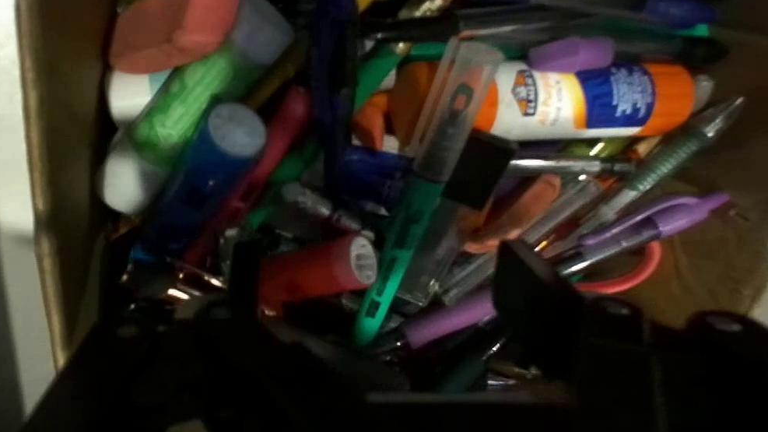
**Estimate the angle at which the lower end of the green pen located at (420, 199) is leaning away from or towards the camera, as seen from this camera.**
31 deg away.

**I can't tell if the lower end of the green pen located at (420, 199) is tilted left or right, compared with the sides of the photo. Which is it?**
Left.

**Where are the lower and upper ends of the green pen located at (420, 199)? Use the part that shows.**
(361, 346) and (482, 43)

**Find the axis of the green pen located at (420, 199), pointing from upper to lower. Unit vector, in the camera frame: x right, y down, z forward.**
[-0.29, 0.80, 0.53]

